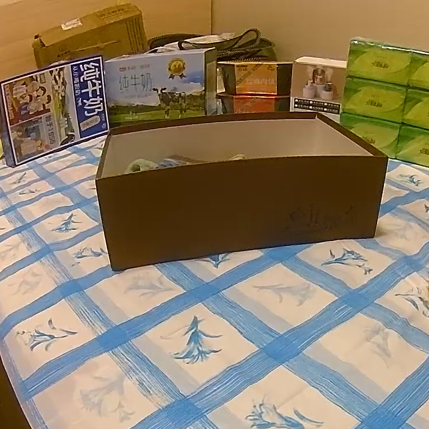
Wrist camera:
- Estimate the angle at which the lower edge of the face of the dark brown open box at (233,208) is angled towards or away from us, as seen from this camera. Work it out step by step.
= Normal (right, down, forward): (0.16, 0.42, -0.89)
Result: 25 deg away.
